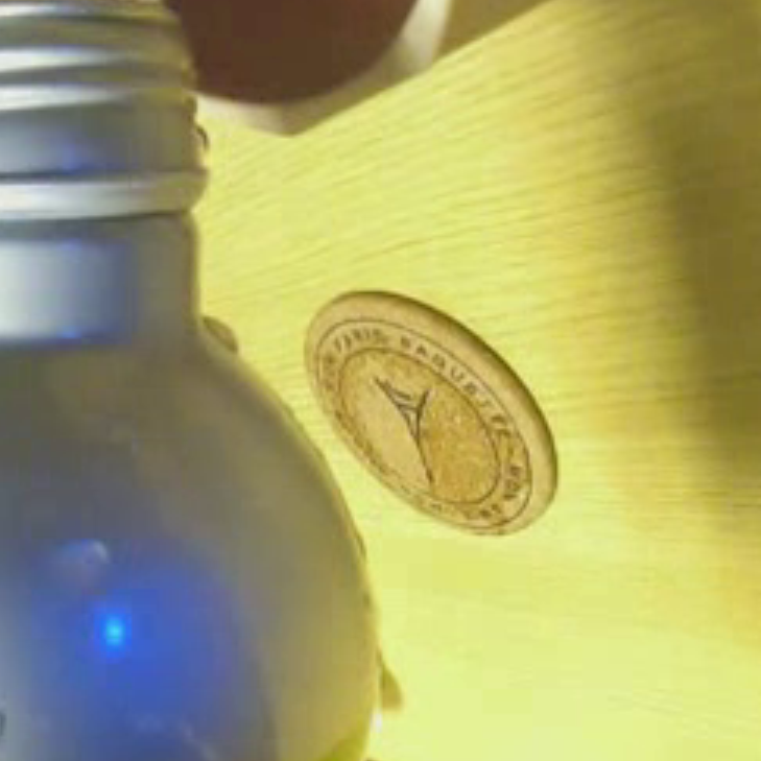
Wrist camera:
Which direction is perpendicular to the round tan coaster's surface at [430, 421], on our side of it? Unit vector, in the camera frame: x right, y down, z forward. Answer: x=-0.61, y=0.56, z=-0.56
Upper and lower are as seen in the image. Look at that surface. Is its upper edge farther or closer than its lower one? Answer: Closer
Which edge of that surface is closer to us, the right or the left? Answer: Right
